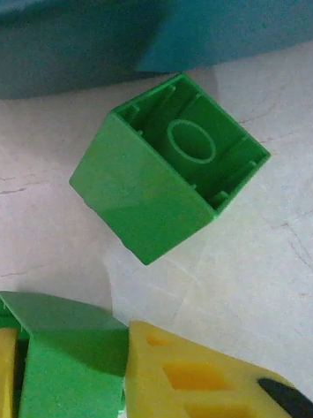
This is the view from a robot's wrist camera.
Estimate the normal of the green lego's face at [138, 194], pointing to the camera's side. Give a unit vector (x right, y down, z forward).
(-0.52, 0.41, -0.75)
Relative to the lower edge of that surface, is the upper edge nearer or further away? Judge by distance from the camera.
nearer
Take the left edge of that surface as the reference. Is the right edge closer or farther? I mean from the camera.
closer
